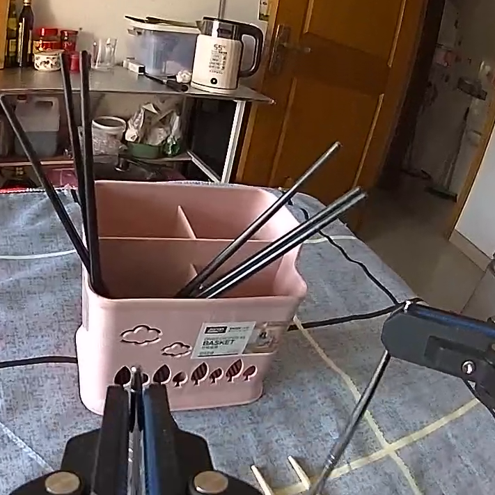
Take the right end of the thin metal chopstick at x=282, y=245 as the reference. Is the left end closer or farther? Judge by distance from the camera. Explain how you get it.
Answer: Ends: left x=199, y=299; right x=363, y=190
Axis, right to left (right, down, forward): x=-0.78, y=0.53, z=0.33
Result: Farther.
